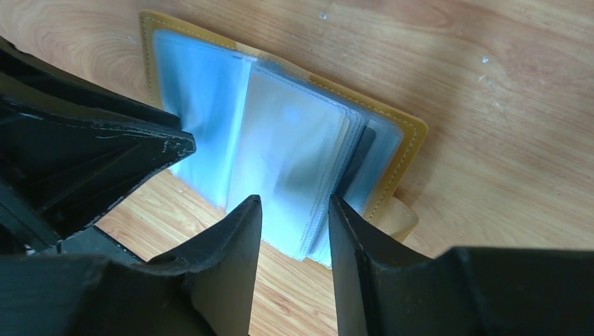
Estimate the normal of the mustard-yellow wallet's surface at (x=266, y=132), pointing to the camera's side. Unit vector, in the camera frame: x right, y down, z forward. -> x=-0.46, y=0.33, z=-0.83
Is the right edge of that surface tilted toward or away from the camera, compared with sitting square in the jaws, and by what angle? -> toward by 27 degrees
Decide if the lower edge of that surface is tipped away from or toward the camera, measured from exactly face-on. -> away
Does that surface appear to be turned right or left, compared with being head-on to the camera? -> left
